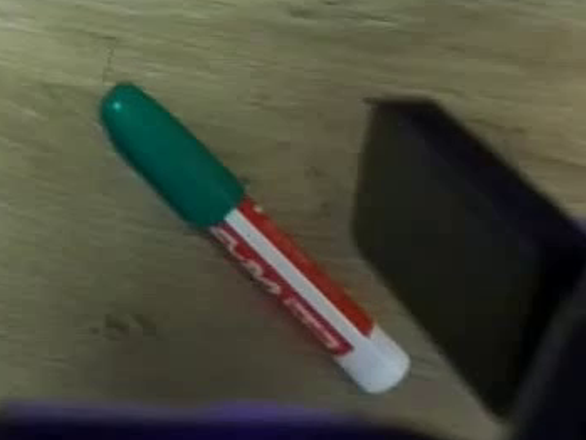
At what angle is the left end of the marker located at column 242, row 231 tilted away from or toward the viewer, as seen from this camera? Toward by 22 degrees
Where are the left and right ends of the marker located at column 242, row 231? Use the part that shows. column 103, row 94 and column 398, row 384
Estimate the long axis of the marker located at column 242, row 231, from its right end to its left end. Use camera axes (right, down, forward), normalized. [-0.63, -0.67, -0.39]
